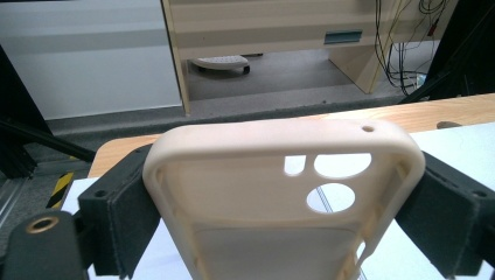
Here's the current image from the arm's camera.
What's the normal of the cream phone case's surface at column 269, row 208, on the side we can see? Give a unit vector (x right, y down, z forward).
(0.00, 0.58, -0.82)
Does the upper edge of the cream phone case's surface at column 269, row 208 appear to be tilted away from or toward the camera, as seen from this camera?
Toward.
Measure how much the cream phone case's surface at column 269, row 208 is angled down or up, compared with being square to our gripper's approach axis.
Down by 17 degrees.
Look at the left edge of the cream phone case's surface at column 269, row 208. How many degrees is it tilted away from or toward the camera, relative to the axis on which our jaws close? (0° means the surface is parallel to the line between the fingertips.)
Toward by 1 degree.
